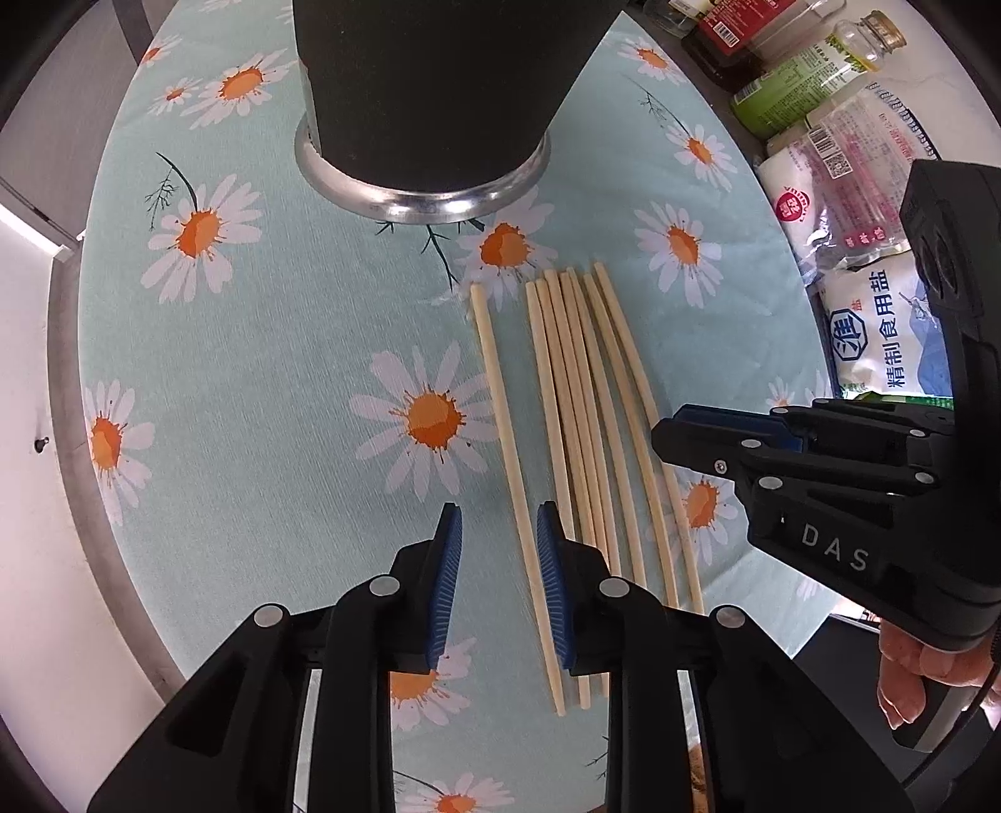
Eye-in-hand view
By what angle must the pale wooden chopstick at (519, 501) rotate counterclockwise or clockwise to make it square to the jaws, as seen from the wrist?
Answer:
Turn it CW by 12 degrees
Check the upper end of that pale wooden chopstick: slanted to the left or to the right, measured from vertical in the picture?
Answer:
Left
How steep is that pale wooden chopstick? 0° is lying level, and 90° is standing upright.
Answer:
0 degrees
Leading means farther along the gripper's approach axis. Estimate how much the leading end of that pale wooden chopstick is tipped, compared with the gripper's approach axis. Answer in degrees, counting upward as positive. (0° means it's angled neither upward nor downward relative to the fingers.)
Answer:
74
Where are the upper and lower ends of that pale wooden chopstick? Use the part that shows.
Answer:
(476, 283) and (561, 716)
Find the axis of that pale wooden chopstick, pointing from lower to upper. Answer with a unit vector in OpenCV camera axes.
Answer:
x=-0.19, y=-0.98, z=0.03
